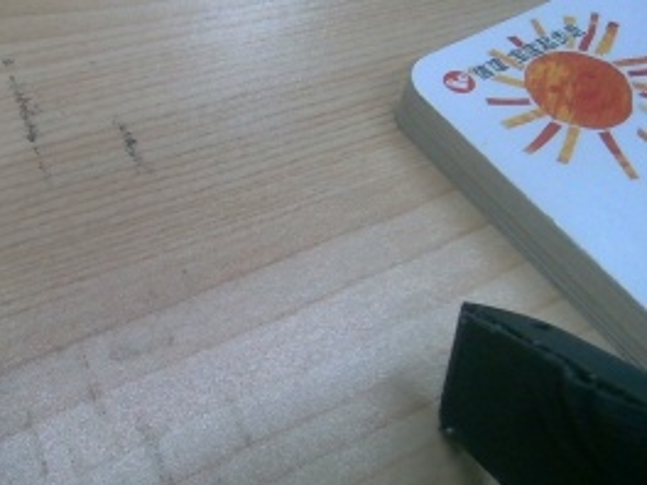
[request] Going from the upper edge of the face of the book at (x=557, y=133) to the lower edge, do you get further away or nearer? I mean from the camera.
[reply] nearer
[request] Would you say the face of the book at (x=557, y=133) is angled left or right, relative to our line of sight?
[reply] right
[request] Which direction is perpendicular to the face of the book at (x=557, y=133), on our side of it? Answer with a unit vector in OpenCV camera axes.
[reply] (0.28, -0.51, -0.81)
